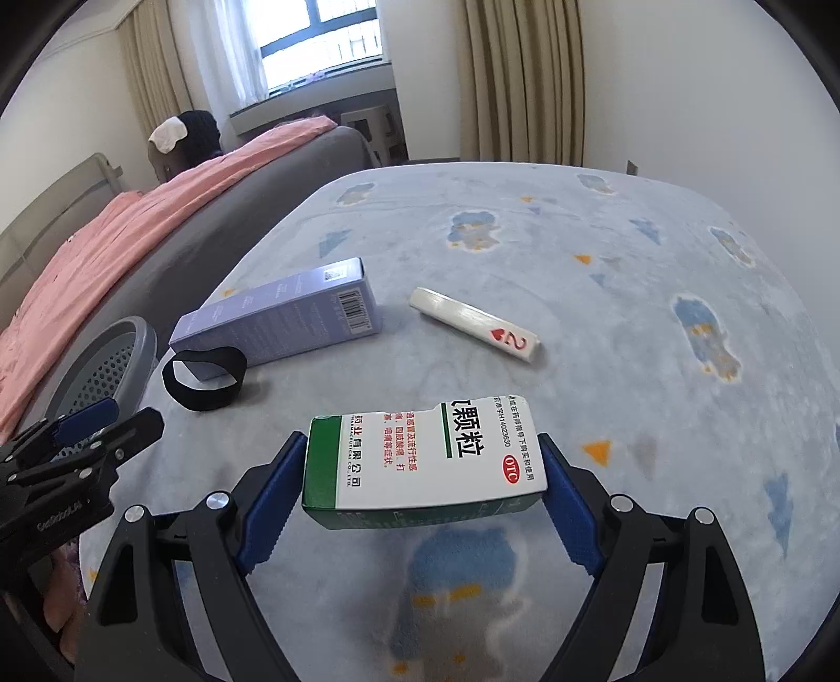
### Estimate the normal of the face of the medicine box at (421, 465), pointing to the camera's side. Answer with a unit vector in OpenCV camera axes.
[-0.05, -0.68, -0.73]

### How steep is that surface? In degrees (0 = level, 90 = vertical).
5 degrees

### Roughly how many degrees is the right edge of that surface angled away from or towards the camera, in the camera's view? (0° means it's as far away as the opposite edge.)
3 degrees towards

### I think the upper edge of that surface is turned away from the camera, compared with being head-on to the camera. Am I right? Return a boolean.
true

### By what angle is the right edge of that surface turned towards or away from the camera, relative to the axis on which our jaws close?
3 degrees towards

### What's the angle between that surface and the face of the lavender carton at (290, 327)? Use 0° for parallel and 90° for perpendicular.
85 degrees

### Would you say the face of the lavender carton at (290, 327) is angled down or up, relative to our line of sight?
down

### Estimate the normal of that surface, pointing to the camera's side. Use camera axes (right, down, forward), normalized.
[0.22, 0.64, -0.74]

